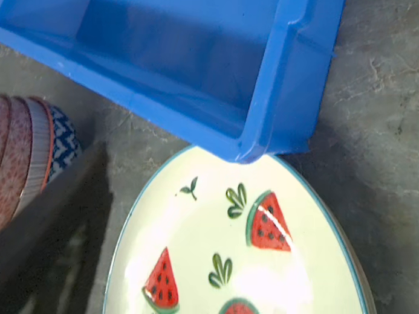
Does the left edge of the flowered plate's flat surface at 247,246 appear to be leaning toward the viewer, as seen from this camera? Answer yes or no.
no
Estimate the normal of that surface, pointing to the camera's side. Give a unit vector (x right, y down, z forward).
x=-0.65, y=0.05, z=-0.75
